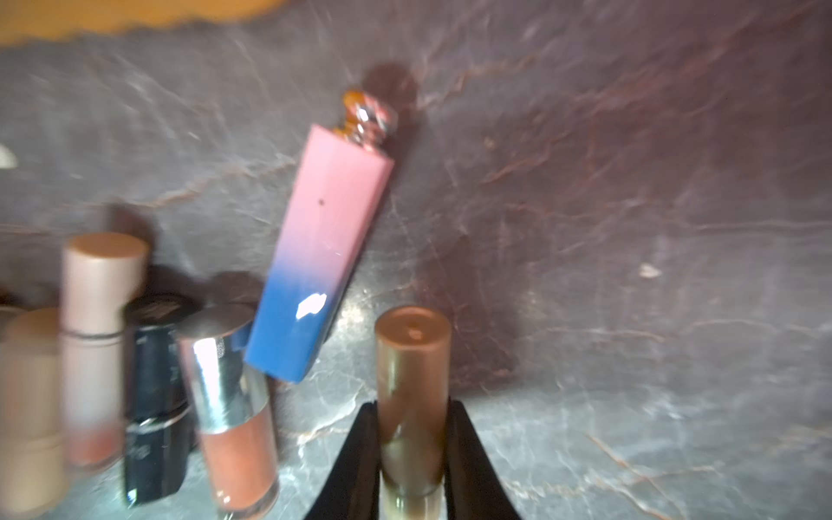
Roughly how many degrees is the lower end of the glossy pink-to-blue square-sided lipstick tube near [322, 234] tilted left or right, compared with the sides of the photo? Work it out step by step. Ends: lower [273, 378]; upper [368, 95]
Result: 19 degrees left.
